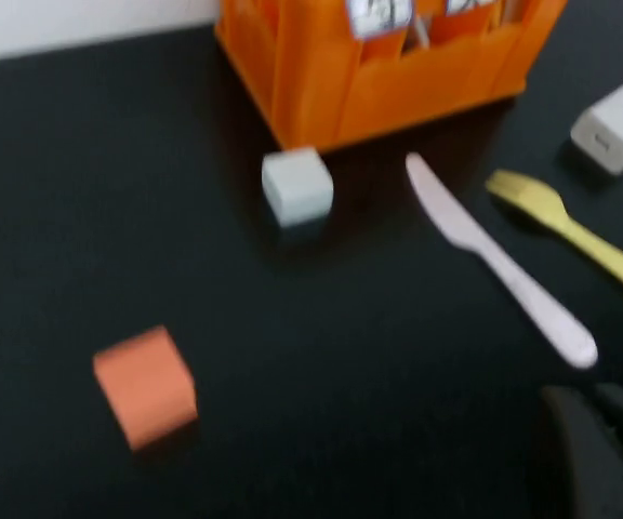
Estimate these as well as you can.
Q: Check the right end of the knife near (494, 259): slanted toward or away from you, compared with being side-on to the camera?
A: toward
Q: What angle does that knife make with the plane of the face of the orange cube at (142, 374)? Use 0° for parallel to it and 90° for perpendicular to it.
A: 2 deg
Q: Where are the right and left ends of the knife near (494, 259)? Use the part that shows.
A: (597, 361) and (399, 164)
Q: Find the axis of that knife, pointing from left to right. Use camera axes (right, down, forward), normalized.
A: x=0.59, y=0.70, z=-0.39
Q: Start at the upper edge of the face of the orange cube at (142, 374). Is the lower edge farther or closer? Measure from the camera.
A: closer
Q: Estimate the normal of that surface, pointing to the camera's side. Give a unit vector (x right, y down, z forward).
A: x=0.12, y=-0.53, z=-0.84
